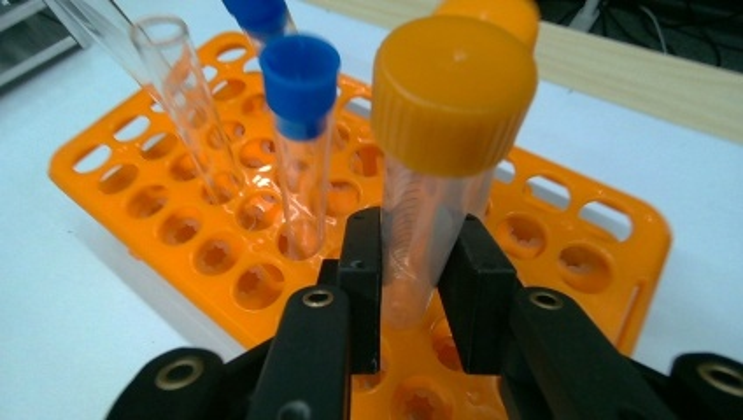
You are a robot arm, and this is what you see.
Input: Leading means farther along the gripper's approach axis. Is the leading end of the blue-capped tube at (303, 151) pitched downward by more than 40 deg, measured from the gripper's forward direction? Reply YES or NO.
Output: YES
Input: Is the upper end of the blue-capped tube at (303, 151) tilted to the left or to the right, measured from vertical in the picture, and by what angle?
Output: 1 deg left
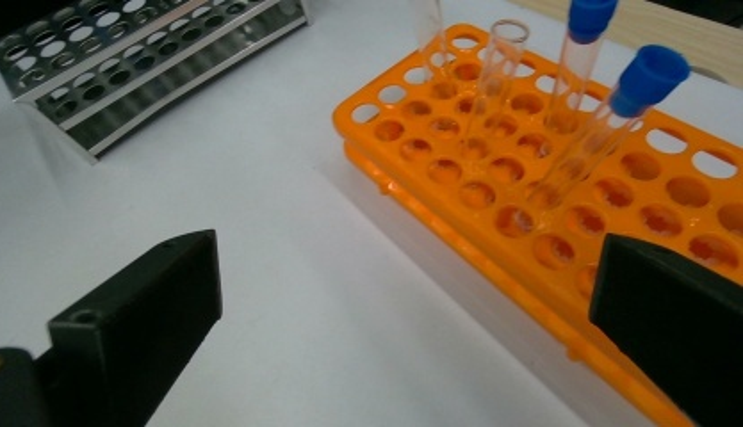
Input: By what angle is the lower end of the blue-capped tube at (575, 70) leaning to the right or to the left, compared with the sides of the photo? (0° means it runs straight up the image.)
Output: 17 deg left
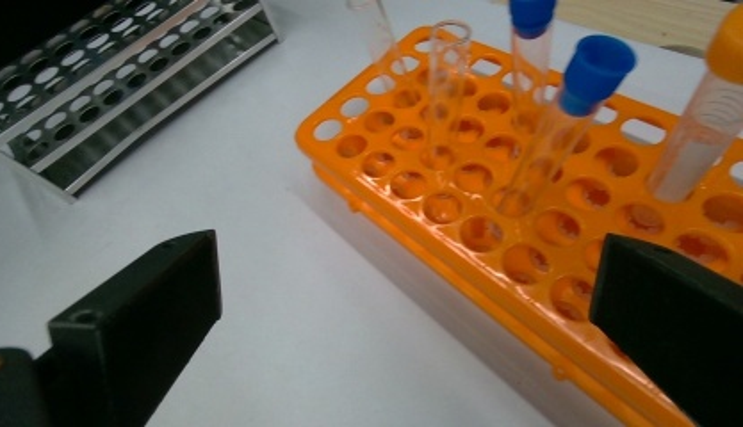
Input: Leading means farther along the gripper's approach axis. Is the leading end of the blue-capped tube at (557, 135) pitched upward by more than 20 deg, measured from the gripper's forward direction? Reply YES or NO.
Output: NO
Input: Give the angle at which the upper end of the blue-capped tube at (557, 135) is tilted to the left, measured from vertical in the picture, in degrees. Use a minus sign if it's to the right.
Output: -31
